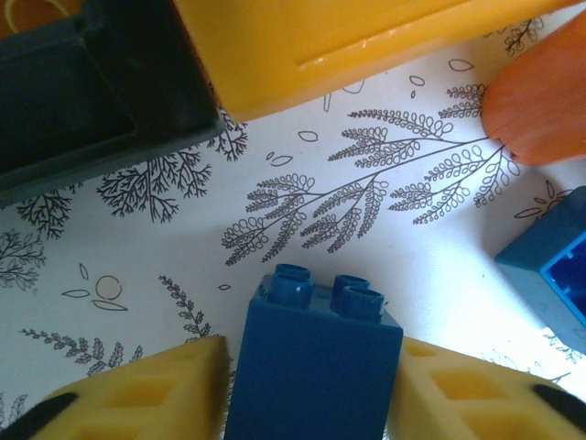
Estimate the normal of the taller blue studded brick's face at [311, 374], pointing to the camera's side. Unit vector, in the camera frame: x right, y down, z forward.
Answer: (0.00, 0.00, -1.00)
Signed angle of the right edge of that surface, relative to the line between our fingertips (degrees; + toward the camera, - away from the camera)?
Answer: -1
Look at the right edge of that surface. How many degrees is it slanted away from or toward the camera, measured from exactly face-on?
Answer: 3 deg away from the camera
